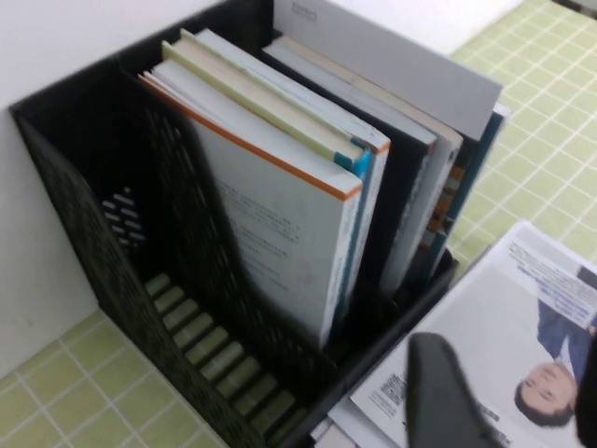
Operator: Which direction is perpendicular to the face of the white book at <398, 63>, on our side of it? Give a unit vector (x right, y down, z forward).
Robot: x=-0.69, y=0.46, z=-0.55
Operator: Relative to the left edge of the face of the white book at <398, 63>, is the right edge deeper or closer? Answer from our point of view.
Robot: Closer
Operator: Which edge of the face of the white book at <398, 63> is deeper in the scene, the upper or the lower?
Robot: The lower edge
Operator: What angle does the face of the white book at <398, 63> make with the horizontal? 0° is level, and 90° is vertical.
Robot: 82°
